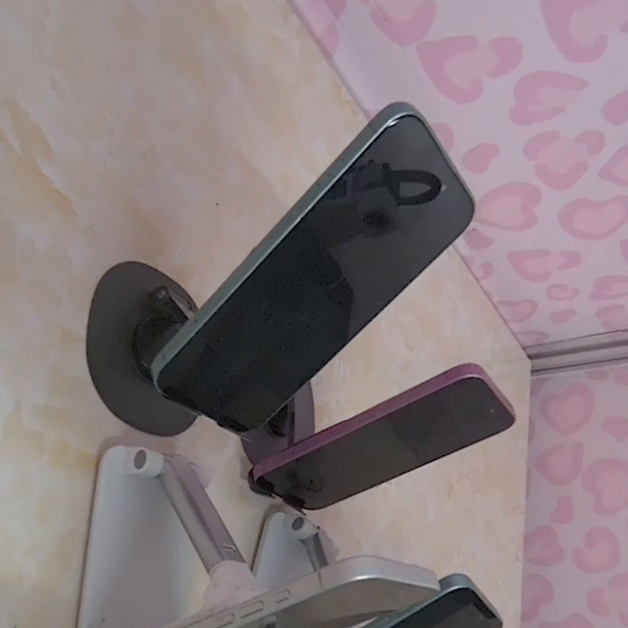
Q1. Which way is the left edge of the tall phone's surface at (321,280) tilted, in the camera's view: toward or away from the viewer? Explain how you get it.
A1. Normal (right, down, forward): [0.39, 0.61, -0.69]
Result: Toward

